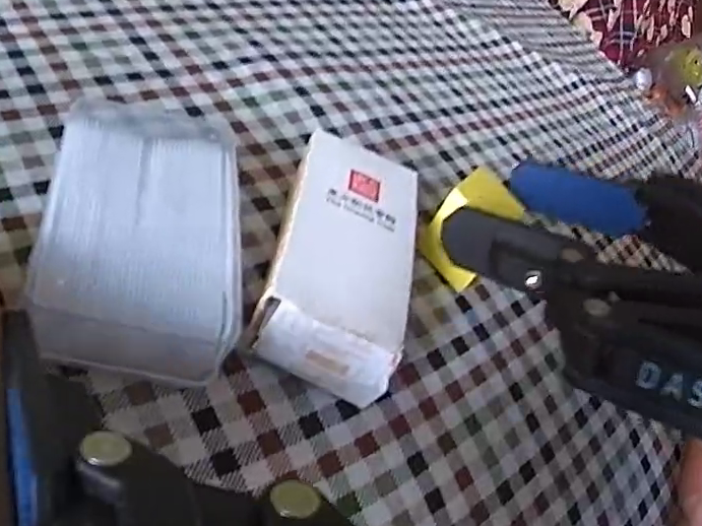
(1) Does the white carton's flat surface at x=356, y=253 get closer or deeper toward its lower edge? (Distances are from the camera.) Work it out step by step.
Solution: Normal (right, down, forward): x=0.46, y=-0.61, z=-0.65
Result: closer
